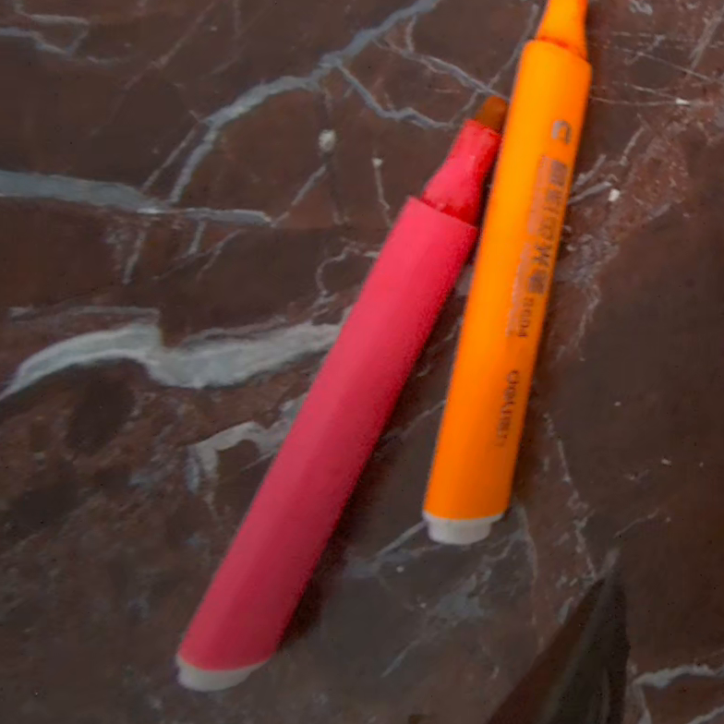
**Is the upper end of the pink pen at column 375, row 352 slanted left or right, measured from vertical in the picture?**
Right.

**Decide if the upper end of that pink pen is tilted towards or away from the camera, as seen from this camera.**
Towards the camera.

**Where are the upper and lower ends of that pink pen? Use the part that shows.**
column 503, row 100 and column 204, row 691

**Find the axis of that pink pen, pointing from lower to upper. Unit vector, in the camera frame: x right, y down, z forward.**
(0.38, -0.89, -0.25)

